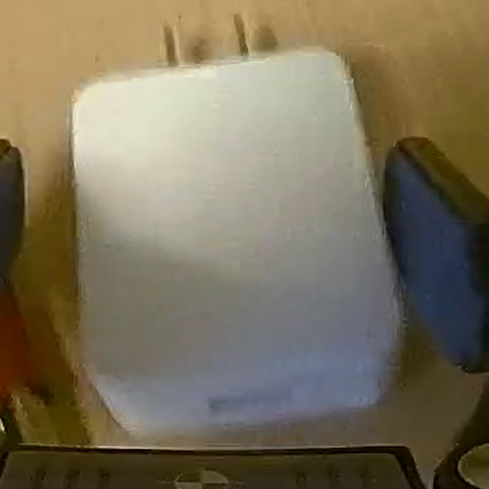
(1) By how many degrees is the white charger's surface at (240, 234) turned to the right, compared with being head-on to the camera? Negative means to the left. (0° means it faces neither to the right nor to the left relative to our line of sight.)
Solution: -5
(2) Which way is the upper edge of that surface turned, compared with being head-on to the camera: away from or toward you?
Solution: away
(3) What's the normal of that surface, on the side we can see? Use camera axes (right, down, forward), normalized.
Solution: x=-0.07, y=-0.42, z=-0.90
